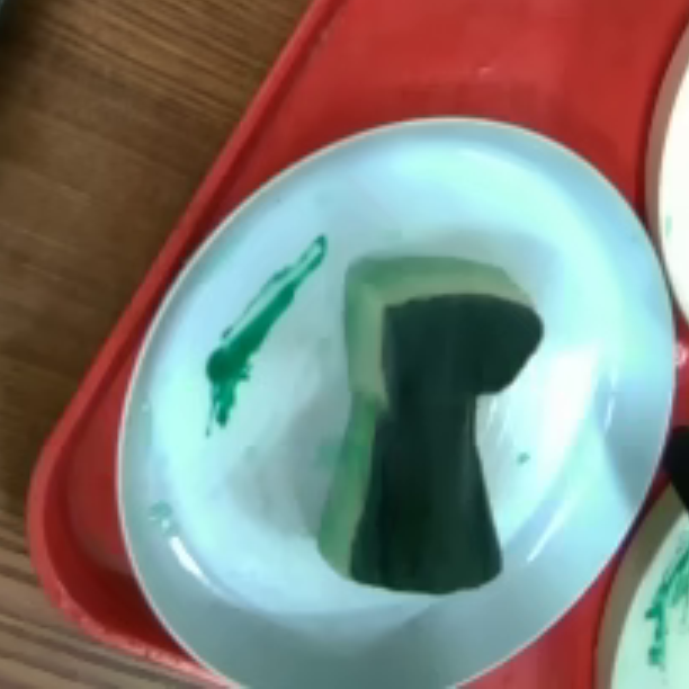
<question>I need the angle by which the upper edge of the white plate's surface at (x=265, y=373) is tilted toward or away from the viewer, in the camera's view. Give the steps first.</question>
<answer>Normal (right, down, forward): [0.40, 0.37, -0.84]
Result: toward the viewer by 25 degrees</answer>
